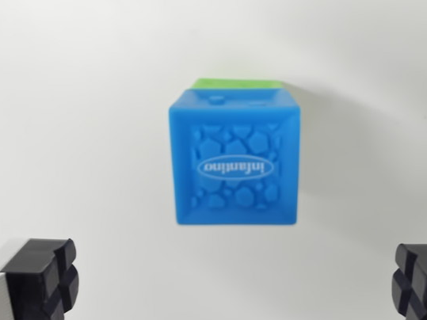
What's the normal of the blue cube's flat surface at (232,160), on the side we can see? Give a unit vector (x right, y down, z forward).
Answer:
[-0.05, 0.32, -0.95]
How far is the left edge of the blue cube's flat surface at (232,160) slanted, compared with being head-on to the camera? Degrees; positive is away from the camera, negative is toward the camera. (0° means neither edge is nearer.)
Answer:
0
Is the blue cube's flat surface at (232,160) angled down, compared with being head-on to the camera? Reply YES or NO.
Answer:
YES
